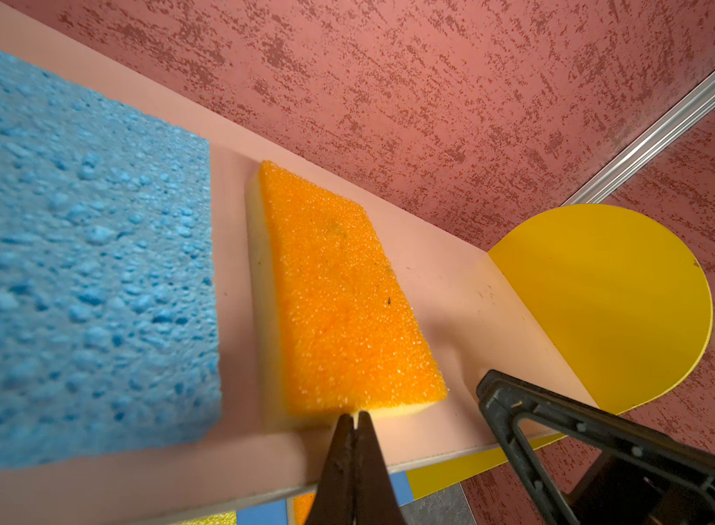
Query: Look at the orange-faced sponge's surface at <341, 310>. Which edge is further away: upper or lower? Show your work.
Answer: Normal (right, down, forward): (0.59, -0.63, -0.50)
Result: Upper.
